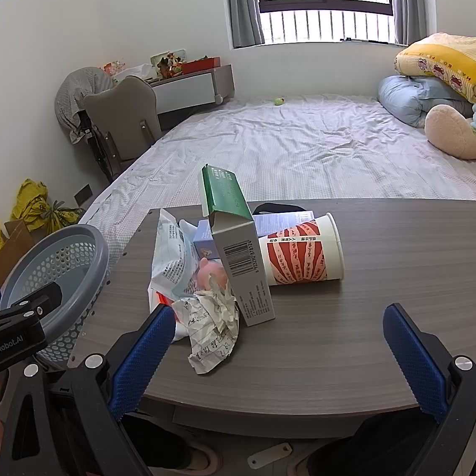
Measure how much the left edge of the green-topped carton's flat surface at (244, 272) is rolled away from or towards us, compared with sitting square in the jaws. Towards by 20°
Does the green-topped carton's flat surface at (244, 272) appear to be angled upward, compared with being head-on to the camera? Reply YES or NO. NO
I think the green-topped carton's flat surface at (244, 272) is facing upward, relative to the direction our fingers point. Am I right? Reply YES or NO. NO
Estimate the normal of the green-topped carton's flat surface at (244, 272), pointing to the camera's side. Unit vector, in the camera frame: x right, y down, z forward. [0.22, 0.60, -0.77]
